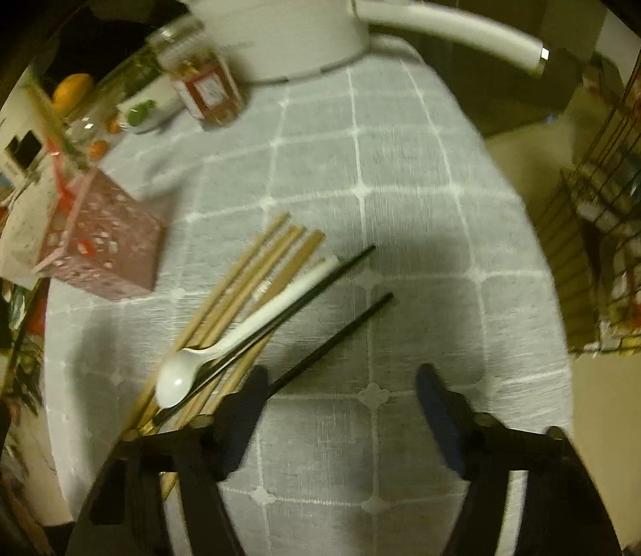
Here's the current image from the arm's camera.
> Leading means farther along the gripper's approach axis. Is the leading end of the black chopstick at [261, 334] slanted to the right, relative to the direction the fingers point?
Yes.
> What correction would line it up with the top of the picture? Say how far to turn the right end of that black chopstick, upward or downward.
Turn it down by 39 degrees.
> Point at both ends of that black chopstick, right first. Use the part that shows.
[374, 245] and [153, 425]
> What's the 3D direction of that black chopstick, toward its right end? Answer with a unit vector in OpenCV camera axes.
[0.78, -0.60, 0.18]
